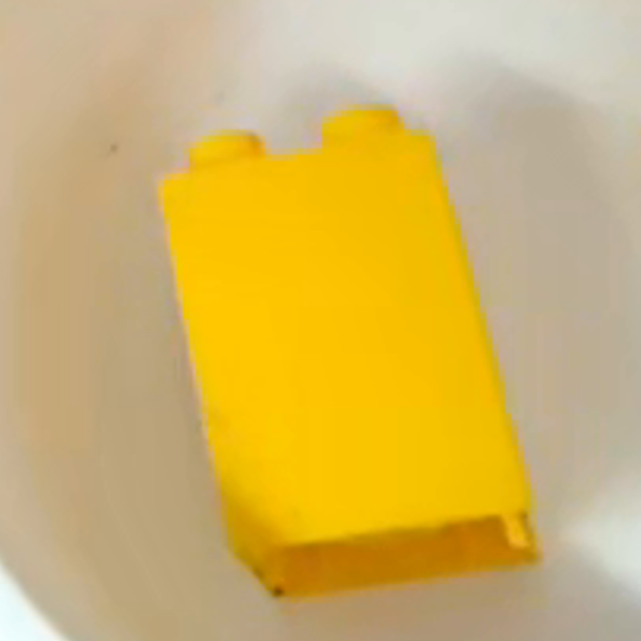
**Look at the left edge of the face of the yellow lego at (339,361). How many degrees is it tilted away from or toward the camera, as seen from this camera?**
6 deg away

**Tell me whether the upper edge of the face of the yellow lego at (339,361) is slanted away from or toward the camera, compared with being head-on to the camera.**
away

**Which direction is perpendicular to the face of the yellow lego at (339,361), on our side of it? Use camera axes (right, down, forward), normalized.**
[-0.10, -0.24, -0.96]

